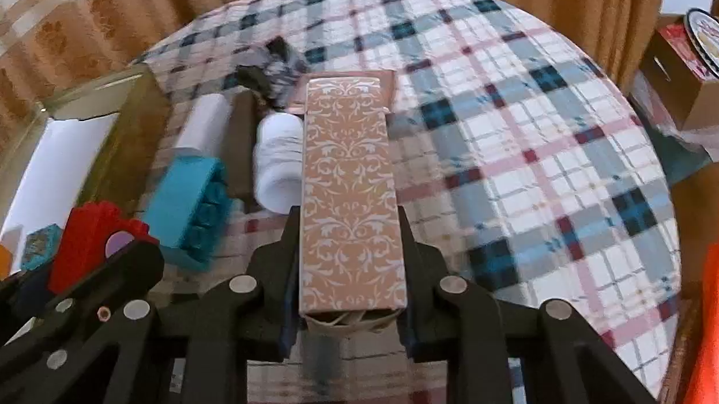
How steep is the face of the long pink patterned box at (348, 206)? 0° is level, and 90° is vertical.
15°

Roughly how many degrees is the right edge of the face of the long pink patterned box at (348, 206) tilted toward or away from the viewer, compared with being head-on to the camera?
3° toward

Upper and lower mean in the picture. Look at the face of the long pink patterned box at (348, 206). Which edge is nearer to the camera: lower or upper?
lower

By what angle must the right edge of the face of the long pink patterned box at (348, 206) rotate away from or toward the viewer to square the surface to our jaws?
turn it 3° away from the viewer

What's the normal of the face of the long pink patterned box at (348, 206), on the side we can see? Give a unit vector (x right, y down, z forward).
x=-0.02, y=-0.47, z=-0.88

